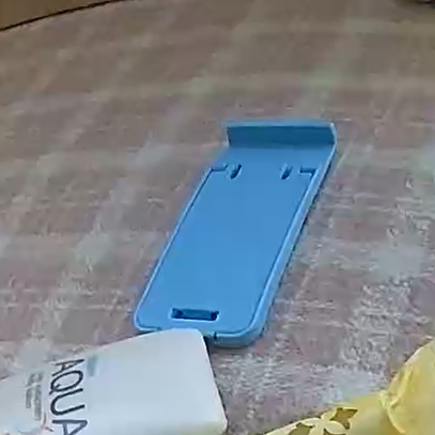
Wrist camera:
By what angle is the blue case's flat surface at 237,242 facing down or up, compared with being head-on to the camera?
up by 43 degrees
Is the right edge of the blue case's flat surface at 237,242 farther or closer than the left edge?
closer
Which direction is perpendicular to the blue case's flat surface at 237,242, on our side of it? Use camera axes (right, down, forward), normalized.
[-0.28, -0.69, -0.67]
